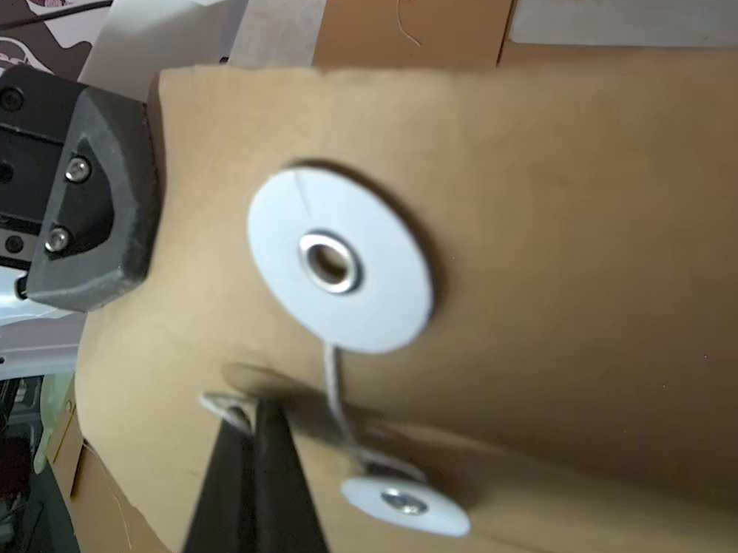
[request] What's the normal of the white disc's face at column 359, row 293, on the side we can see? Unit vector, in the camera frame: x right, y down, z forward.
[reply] (-0.29, 0.71, -0.64)
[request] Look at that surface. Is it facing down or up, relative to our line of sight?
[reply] down
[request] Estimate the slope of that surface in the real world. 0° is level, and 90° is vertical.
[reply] 49°
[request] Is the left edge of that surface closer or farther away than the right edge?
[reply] farther away
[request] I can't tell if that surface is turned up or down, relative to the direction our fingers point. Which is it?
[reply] down
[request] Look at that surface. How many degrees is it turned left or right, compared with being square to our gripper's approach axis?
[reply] 26° left
